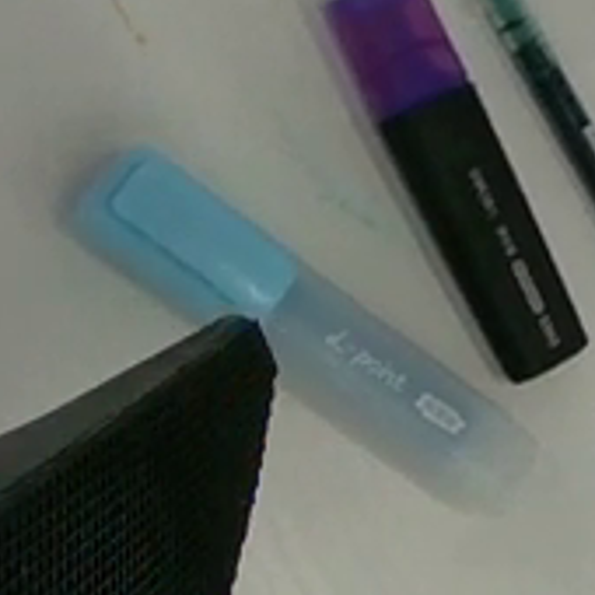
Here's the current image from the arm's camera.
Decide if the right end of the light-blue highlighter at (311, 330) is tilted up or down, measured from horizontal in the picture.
down
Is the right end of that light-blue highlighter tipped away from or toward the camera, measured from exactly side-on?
away from the camera
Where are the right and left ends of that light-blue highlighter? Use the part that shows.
(512, 485) and (102, 167)
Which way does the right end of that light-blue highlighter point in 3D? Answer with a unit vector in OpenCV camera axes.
[0.76, 0.61, 0.22]
